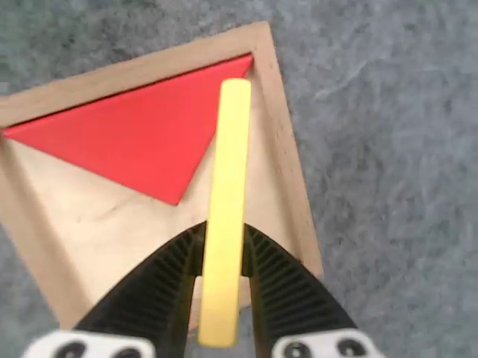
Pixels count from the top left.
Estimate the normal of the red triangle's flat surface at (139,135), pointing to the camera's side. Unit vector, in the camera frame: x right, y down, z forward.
x=0.23, y=0.24, z=-0.94
